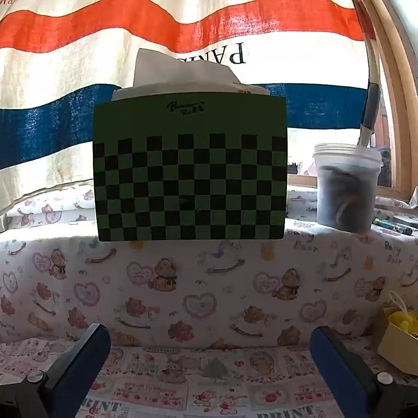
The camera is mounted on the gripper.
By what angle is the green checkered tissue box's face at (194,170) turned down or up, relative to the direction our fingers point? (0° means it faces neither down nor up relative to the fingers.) 5° down.
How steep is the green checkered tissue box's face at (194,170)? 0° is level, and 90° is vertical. 86°.
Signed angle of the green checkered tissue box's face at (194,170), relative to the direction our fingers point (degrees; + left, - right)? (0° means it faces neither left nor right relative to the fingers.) 0
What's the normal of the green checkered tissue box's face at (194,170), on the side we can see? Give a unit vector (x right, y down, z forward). (0.02, 0.15, -0.99)
